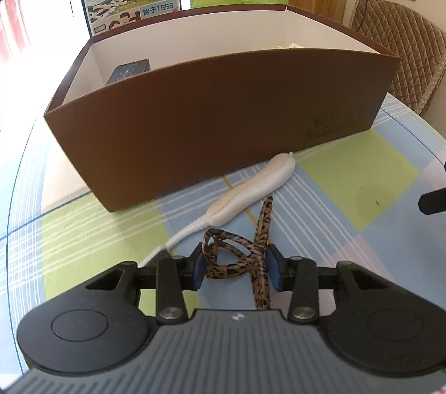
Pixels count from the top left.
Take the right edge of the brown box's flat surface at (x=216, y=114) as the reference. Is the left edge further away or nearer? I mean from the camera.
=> nearer
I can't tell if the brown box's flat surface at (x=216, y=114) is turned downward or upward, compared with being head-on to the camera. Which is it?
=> down
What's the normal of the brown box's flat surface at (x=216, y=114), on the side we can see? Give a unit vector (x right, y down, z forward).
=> [0.36, 0.77, -0.53]
